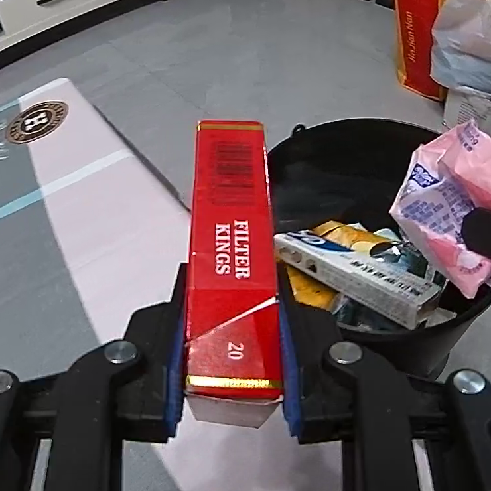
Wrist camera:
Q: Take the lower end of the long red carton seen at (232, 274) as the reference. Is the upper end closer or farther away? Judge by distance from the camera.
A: farther away
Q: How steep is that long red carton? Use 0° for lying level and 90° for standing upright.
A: 6 degrees
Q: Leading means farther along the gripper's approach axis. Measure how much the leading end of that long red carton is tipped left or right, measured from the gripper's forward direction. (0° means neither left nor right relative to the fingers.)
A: 0 degrees
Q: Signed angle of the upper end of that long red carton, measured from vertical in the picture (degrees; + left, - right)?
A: 0
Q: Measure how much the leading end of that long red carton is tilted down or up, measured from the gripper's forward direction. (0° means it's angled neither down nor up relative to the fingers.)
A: 34 degrees up
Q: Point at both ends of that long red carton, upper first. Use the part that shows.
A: (231, 120) and (233, 426)
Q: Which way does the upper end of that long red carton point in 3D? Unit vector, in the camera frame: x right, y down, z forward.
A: (-0.02, -0.86, 0.51)
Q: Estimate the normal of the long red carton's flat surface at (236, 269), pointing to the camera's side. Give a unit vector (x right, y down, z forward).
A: (0.09, -0.51, -0.86)
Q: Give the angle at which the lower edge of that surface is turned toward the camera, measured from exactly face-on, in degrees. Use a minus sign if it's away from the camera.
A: 27
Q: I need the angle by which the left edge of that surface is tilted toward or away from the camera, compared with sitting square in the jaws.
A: 2 degrees toward
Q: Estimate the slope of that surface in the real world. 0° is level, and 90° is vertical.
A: 11 degrees
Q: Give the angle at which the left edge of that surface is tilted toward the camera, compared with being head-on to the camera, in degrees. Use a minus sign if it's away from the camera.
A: 4
